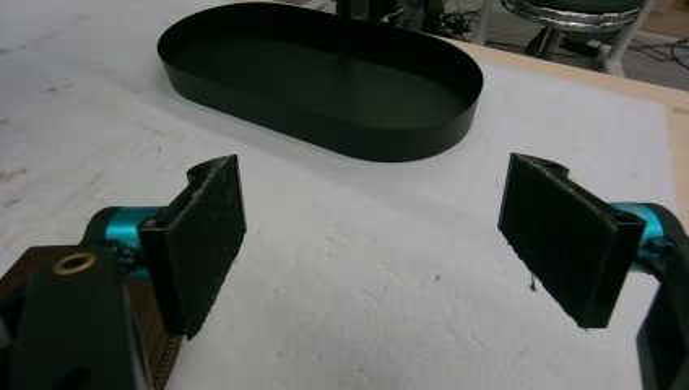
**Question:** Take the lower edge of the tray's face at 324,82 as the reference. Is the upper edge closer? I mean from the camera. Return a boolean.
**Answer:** False

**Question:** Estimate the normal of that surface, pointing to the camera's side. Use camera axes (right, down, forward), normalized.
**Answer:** x=-0.01, y=-0.66, z=-0.75

